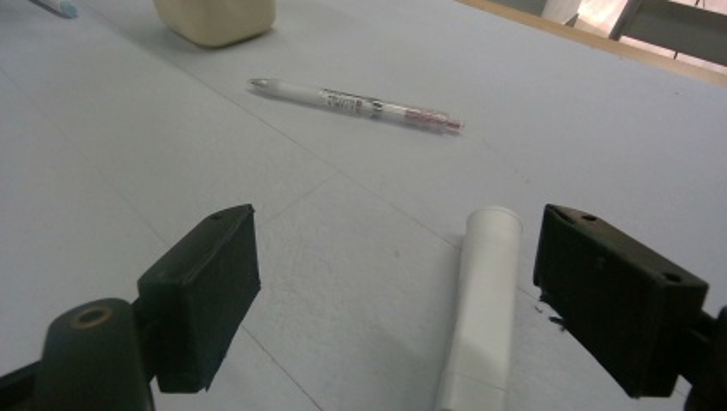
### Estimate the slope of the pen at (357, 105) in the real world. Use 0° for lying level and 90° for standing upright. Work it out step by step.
Ends: right (462, 125); left (249, 83)
Axis, left to right (right, down, forward): (0.97, 0.22, -0.09)
Up: (0.06, -0.68, -0.73)
Result: 1°

